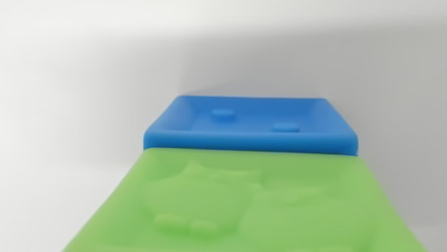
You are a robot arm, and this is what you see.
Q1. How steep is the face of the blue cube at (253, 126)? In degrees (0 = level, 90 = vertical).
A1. 89 degrees.

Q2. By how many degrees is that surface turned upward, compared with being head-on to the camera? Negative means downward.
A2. 76

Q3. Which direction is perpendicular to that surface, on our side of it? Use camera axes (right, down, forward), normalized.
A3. [0.00, -0.97, -0.24]

